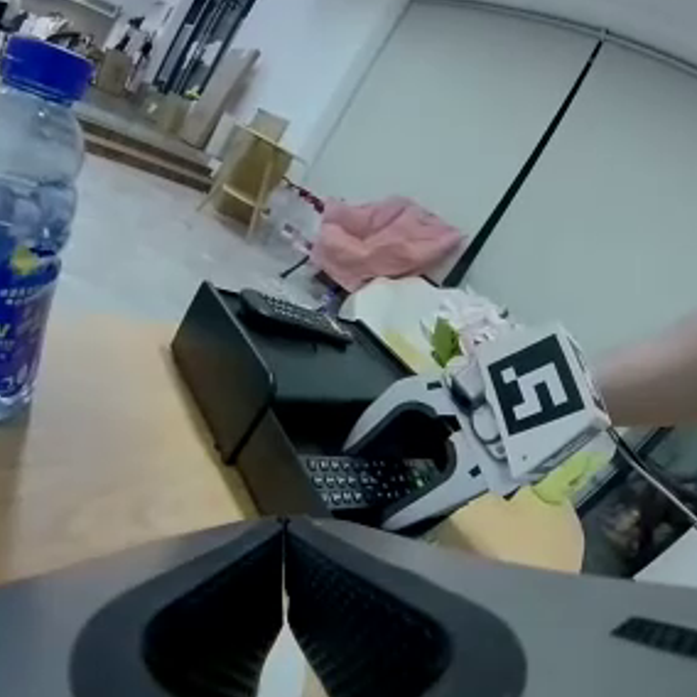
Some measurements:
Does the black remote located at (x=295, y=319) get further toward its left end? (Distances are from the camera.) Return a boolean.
false
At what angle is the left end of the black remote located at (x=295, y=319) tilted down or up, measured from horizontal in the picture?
up by 16 degrees
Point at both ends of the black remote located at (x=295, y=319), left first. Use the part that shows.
(x=238, y=303) and (x=353, y=337)
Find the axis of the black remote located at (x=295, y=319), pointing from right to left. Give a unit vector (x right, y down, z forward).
[-0.58, -0.15, -0.80]
